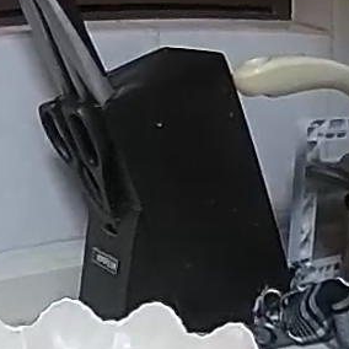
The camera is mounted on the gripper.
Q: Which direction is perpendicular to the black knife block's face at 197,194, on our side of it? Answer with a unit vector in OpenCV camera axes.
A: x=0.49, y=0.18, z=-0.86
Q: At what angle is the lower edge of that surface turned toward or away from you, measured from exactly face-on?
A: away by 14°
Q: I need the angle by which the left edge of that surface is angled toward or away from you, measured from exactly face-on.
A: toward by 31°
